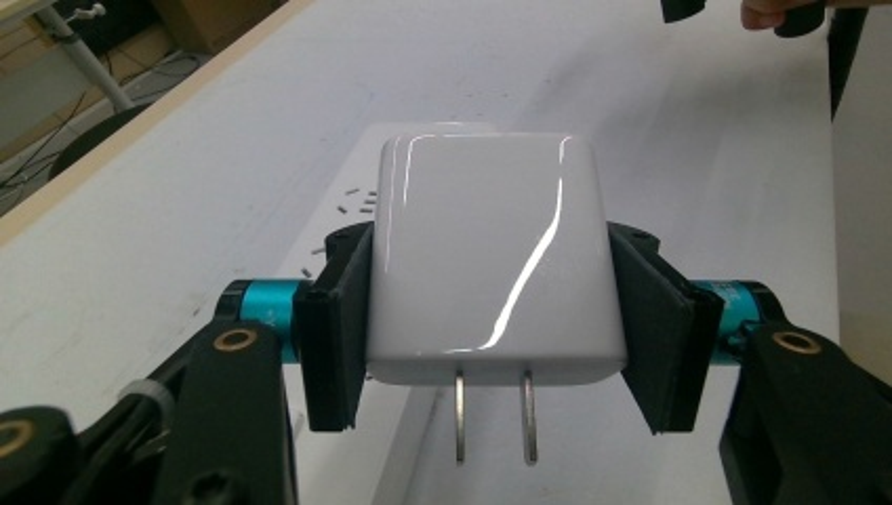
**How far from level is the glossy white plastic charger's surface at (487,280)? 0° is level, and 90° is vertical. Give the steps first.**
Normal (right, down, forward): [-0.06, -0.40, -0.91]
Up: [-0.20, -0.63, -0.75]
Result: 18 degrees

